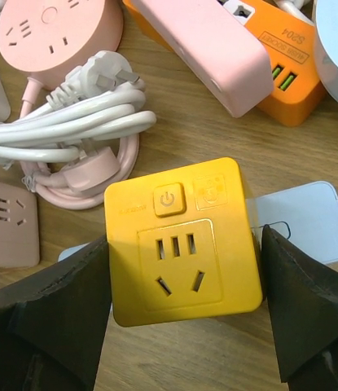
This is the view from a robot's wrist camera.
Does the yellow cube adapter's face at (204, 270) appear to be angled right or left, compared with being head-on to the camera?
Left

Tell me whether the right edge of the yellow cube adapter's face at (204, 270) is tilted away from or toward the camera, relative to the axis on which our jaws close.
Toward the camera

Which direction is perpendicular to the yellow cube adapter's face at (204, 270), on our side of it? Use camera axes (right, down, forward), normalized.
[-0.31, -0.20, -0.93]

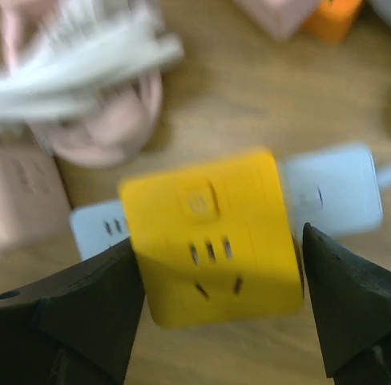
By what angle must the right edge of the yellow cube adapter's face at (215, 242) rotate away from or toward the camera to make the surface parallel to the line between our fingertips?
Turn it 7° away from the camera

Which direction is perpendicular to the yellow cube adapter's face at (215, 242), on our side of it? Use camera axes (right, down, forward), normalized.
[-0.25, 0.14, -0.96]

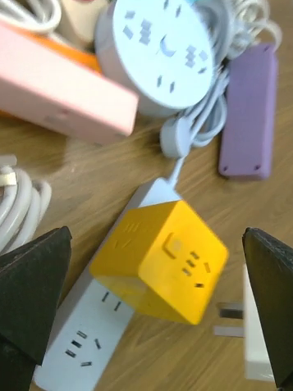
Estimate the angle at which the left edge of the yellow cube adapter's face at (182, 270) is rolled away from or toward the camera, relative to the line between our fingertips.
41° toward the camera

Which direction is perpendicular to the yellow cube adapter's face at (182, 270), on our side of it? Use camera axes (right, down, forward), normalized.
[0.60, -0.14, -0.79]

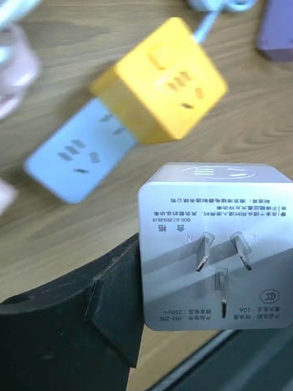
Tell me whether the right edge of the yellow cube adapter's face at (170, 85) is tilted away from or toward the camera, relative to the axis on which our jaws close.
Away from the camera

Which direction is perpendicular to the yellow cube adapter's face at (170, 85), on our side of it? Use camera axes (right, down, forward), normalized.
[0.39, 0.07, -0.92]

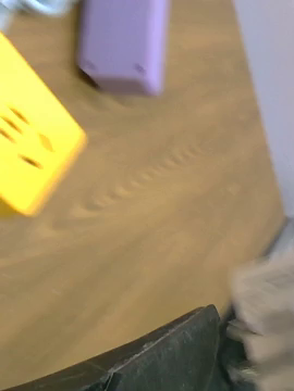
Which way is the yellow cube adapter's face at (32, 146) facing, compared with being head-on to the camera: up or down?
Up

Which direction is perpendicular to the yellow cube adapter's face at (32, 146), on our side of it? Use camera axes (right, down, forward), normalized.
[0.81, -0.14, -0.57]

